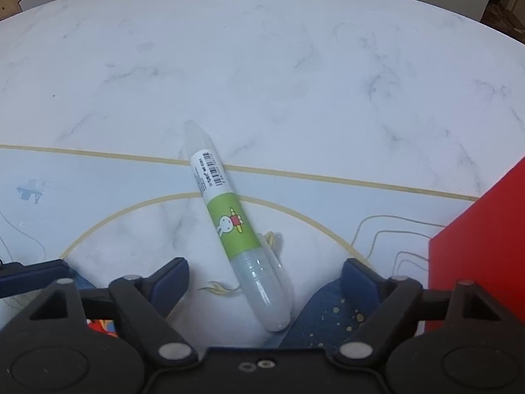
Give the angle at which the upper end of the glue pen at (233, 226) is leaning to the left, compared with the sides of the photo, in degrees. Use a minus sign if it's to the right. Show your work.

Ends: upper (186, 121); lower (283, 328)
Result: 25

